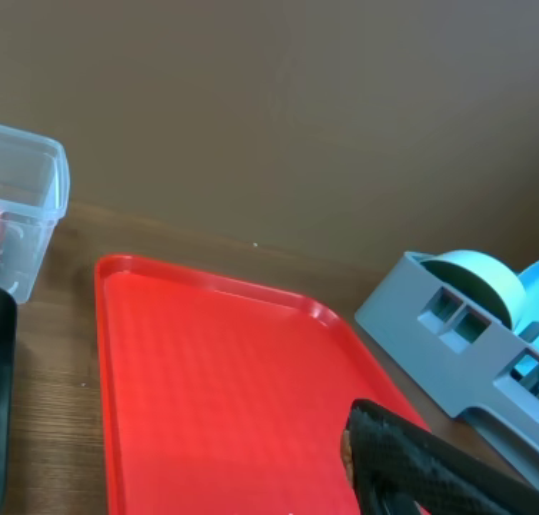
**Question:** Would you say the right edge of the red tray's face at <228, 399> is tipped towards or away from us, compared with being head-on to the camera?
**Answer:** Away

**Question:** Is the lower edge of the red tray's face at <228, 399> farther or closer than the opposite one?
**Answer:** Closer

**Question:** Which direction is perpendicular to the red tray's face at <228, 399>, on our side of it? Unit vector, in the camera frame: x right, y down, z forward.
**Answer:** [0.43, -0.83, -0.36]

